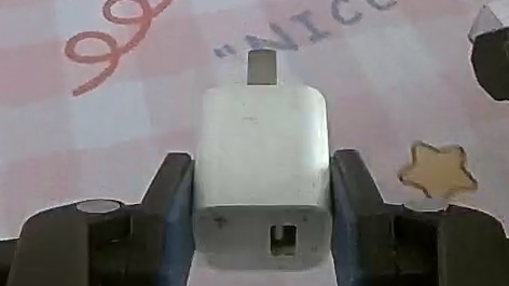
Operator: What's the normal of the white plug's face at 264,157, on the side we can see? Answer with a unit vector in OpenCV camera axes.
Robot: x=-0.02, y=-0.67, z=-0.74
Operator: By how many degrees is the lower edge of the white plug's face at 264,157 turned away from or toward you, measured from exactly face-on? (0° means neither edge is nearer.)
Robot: Toward me by 41 deg
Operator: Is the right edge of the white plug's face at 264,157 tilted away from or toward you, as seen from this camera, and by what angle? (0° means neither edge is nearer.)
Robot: Toward me by 1 deg
